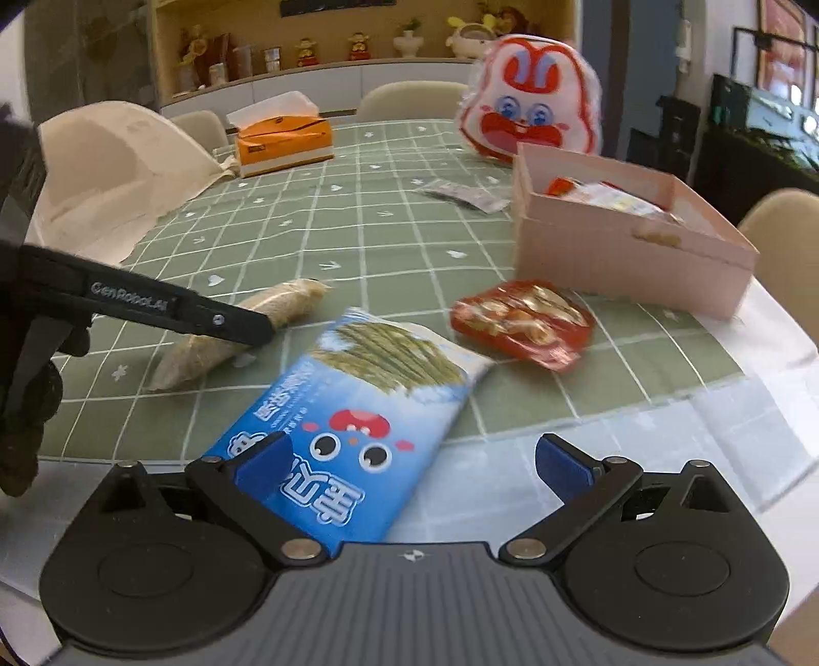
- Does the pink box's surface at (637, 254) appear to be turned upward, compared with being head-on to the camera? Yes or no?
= No.
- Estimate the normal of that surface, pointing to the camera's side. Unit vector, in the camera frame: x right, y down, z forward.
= [-0.23, 0.59, -0.78]
